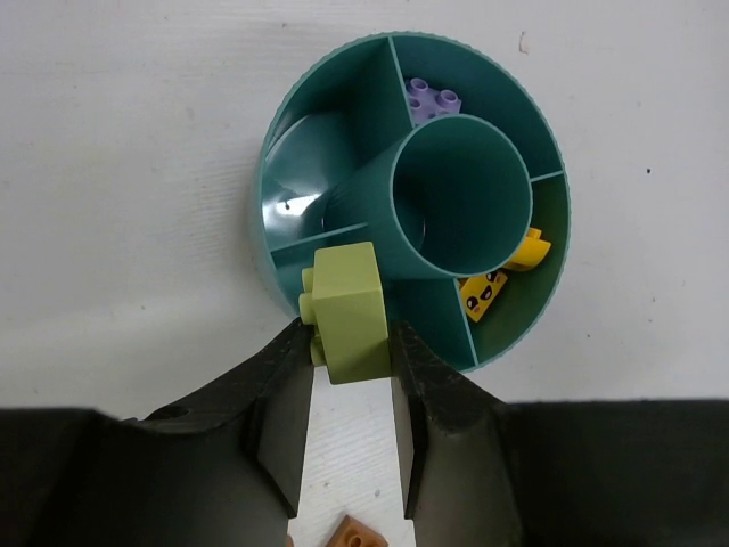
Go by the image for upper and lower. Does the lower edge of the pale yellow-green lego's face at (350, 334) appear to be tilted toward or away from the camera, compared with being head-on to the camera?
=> Away from the camera
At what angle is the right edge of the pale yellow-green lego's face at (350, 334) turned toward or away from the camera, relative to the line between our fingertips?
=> Away from the camera by 4 deg
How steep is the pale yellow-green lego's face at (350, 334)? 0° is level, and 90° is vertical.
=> 27 deg
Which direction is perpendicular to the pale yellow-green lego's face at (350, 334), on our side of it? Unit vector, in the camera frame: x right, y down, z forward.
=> x=0.06, y=0.38, z=-0.92
